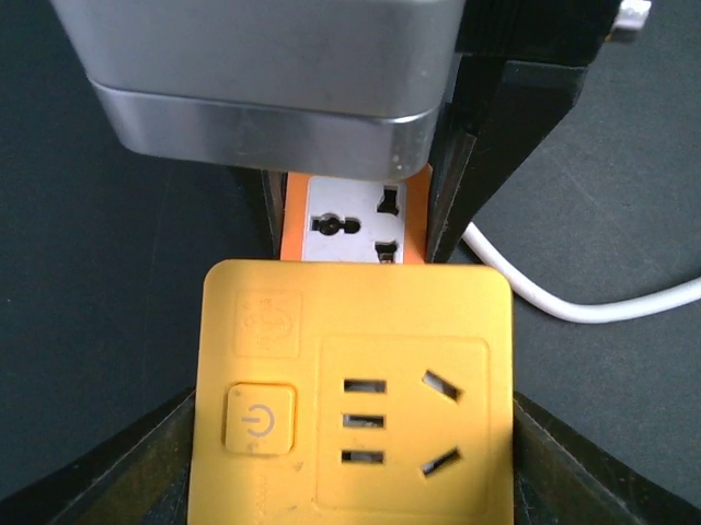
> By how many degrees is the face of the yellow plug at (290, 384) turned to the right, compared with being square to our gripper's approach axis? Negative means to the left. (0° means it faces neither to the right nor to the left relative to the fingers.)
2
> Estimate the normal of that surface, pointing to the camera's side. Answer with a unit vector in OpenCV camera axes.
x=0.01, y=-0.16, z=-0.99
